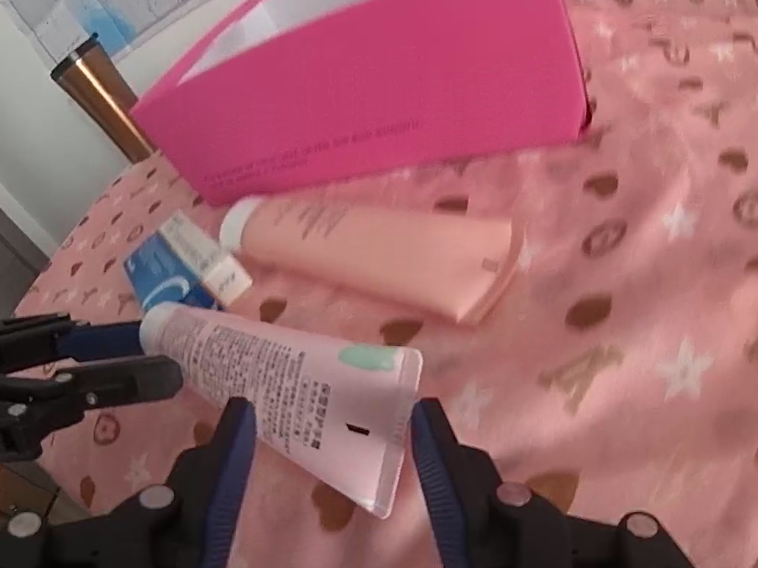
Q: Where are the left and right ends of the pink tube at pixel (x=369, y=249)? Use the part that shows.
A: (x=223, y=218) and (x=514, y=283)
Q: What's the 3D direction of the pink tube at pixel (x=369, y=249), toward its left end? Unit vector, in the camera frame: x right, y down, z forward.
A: (-0.85, -0.23, 0.47)
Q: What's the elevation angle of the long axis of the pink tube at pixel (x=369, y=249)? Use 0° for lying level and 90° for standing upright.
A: 9°
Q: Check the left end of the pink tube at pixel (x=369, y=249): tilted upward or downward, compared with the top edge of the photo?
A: Up
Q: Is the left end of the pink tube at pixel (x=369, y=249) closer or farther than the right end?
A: Farther
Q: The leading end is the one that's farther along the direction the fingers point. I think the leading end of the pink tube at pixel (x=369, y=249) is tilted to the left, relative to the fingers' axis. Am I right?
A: Yep
